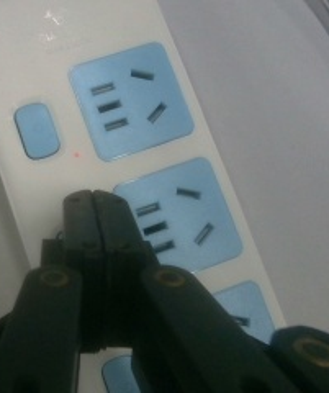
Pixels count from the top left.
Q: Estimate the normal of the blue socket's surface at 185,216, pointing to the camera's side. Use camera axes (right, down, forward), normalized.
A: [0.32, -0.12, -0.94]
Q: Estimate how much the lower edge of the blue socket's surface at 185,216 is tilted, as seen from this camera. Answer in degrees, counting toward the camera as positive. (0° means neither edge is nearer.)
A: 4
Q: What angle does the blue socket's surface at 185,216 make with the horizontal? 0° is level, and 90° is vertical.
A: 1 degree.
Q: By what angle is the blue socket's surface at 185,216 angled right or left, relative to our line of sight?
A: Right by 22 degrees.
